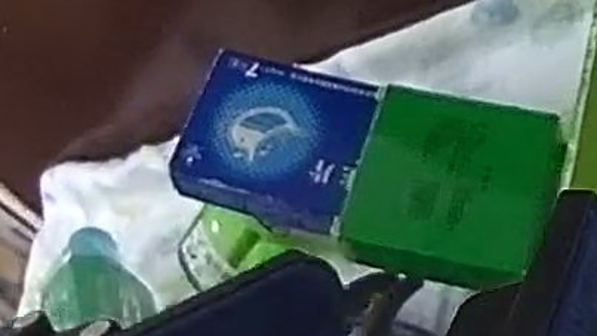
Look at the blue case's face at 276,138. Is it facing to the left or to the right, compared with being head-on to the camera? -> To the left.
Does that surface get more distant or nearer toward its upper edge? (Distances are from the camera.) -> More distant.
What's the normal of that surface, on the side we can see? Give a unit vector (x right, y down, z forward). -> x=-0.14, y=-0.51, z=-0.85
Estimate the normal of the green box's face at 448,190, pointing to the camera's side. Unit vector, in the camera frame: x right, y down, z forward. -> x=-0.19, y=-0.53, z=-0.83
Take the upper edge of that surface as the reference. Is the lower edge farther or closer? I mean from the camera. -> Closer.
